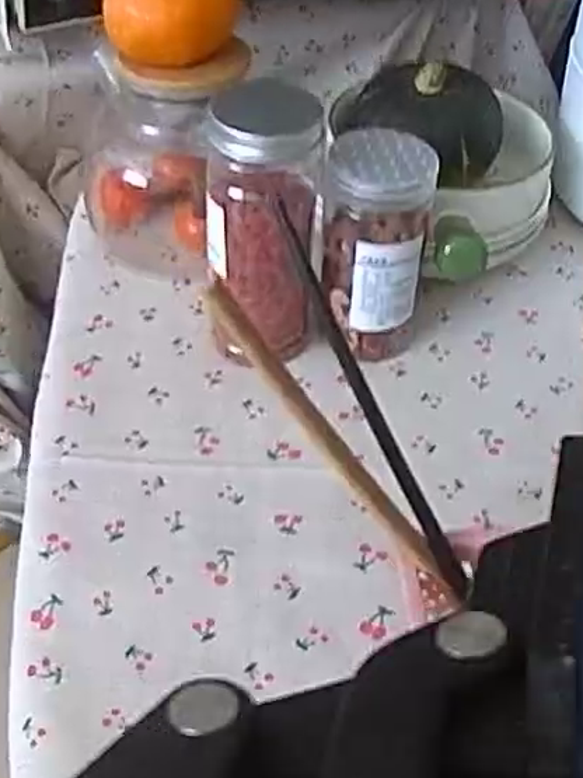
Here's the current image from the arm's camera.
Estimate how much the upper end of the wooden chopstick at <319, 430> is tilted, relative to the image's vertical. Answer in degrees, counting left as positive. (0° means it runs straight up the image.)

38

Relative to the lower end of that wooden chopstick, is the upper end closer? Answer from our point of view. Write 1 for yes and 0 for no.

1

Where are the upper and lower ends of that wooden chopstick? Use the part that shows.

<209, 284> and <436, 570>

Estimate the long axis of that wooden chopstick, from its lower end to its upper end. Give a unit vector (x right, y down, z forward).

[-0.55, -0.70, -0.45]

